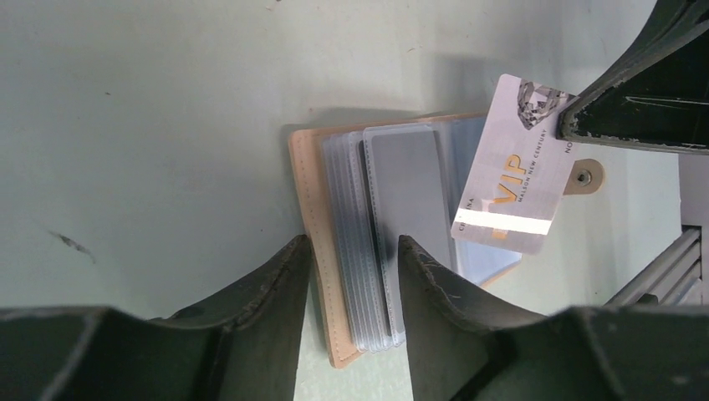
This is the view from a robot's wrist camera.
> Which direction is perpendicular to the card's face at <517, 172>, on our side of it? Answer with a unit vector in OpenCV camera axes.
(0.10, 0.17, -0.98)
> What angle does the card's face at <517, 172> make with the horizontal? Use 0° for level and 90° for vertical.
30 deg.
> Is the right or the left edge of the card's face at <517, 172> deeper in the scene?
The right edge.
